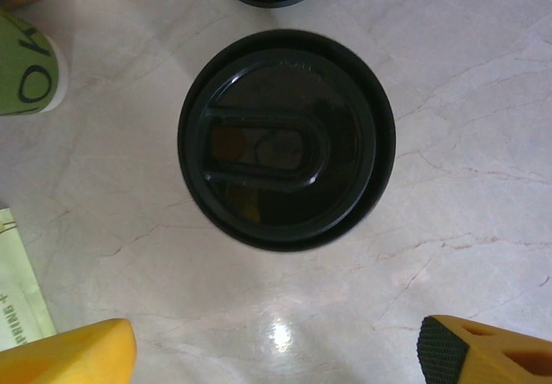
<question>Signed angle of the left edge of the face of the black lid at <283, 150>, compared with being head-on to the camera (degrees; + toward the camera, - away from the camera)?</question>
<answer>-6</answer>
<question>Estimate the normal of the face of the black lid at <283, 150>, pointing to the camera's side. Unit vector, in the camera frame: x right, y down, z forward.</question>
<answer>[-0.13, 0.17, -0.98]</answer>
